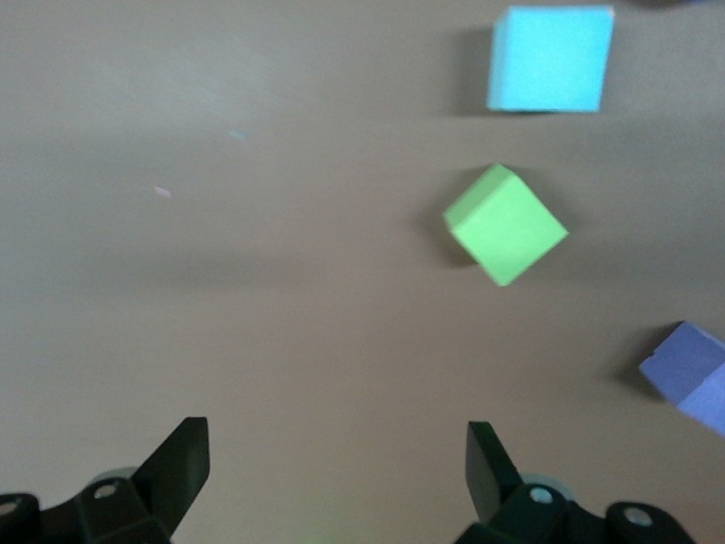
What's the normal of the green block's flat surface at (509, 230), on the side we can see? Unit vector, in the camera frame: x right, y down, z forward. x=-0.10, y=0.32, z=-0.94
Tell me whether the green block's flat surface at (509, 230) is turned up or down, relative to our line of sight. down
